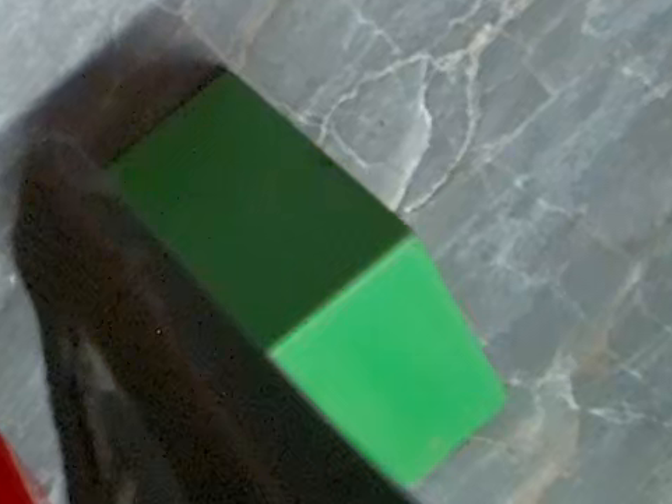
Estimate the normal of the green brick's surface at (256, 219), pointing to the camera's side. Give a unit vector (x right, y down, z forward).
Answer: [-0.24, -0.50, -0.83]
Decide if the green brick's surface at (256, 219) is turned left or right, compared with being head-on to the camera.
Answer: Left
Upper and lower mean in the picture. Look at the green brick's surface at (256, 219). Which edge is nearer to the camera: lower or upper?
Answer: The lower edge
